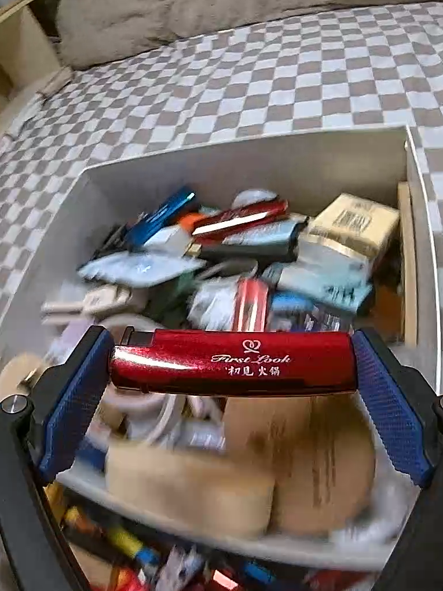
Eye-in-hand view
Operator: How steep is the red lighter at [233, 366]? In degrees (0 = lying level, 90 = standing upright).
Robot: 17°.
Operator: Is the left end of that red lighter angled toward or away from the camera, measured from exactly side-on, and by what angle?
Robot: Away by 2°.
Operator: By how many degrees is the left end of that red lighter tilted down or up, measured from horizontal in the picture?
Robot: Up by 2°.
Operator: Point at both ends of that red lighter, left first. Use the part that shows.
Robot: [110, 355] and [356, 365]
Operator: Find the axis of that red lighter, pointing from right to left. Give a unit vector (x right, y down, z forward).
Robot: [-1.00, -0.04, 0.06]
